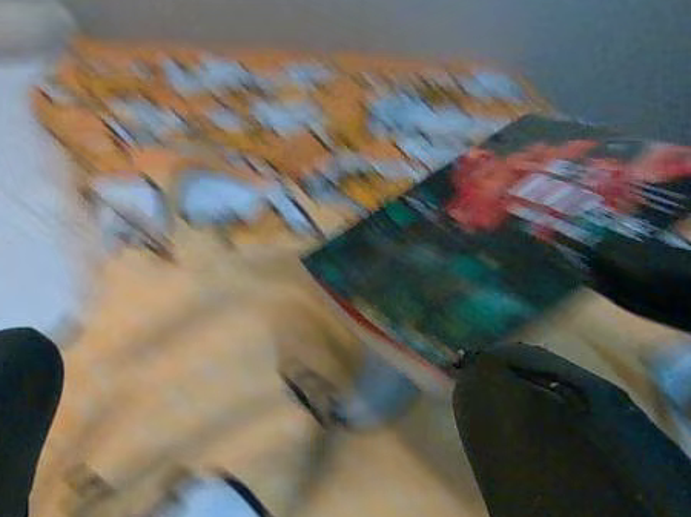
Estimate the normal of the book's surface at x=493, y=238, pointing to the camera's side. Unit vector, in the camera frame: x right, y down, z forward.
[-0.23, -0.69, -0.68]

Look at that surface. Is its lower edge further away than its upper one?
No

